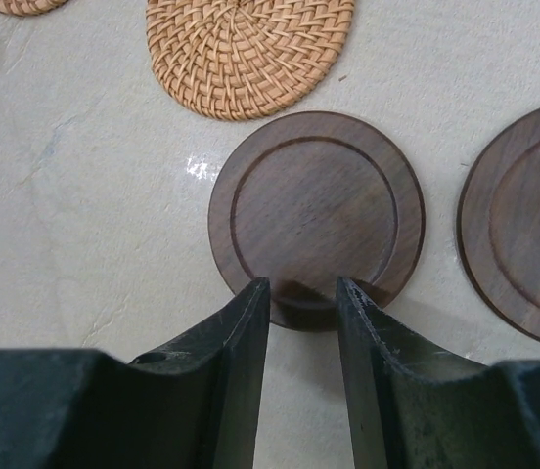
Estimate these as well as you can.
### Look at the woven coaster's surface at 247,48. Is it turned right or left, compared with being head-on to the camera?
Left

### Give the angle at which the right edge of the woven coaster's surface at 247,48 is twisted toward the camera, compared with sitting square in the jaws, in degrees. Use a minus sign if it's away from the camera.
14

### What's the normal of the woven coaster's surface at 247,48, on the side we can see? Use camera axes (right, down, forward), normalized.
(-0.33, 0.00, -0.94)

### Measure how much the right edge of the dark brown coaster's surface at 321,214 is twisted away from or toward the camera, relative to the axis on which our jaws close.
14° toward

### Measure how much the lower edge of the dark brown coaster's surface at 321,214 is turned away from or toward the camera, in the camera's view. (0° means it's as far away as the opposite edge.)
4° toward

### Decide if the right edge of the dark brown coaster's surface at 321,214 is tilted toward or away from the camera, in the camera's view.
Toward

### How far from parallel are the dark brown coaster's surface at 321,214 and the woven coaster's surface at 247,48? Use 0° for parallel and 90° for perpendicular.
1°

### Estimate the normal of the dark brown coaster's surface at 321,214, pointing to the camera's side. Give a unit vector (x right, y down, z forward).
(-0.34, -0.02, -0.94)

